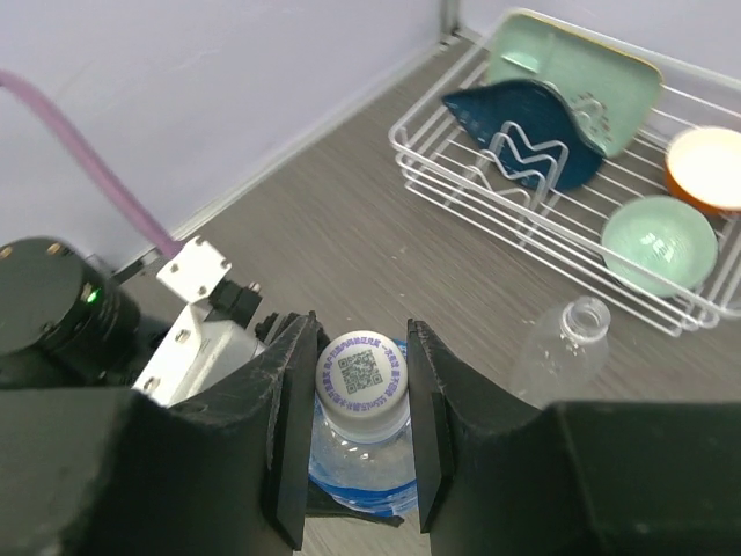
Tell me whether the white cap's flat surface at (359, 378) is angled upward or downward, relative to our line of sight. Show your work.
Normal (right, down, forward): [0.00, -0.59, -0.81]
Result: Upward.
